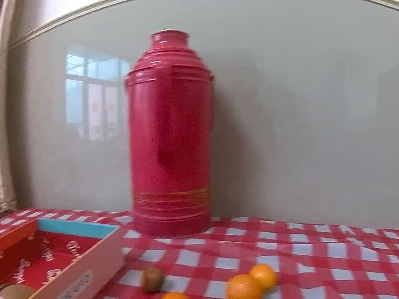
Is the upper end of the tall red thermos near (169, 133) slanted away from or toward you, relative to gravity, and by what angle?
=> toward me by 1°
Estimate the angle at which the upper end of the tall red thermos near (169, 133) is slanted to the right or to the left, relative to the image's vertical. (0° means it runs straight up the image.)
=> to the left by 2°
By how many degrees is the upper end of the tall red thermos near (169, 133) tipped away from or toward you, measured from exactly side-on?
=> toward me by 3°
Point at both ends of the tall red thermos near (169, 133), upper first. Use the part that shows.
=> (168, 29) and (174, 238)
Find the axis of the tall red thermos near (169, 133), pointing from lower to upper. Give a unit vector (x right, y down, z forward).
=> x=-0.02, y=-0.99, z=-0.11
